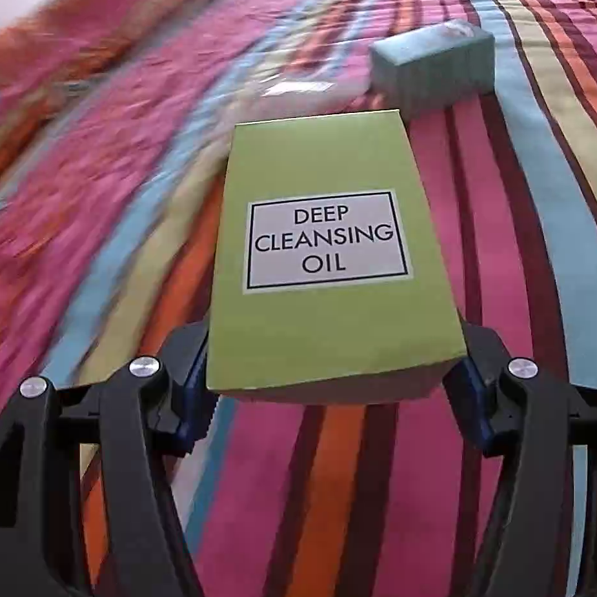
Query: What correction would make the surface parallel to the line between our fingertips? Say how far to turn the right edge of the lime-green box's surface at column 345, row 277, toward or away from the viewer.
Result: Turn it toward the viewer by 4°.
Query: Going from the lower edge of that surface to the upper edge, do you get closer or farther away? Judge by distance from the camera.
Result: Farther away.
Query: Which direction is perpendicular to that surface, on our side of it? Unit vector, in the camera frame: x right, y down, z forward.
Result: x=0.00, y=-0.42, z=-0.91
